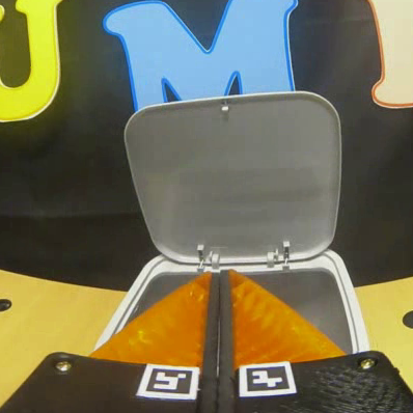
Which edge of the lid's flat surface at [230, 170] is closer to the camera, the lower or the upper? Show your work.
Normal (right, down, forward): [-0.11, 0.55, -0.83]
Result: the upper edge
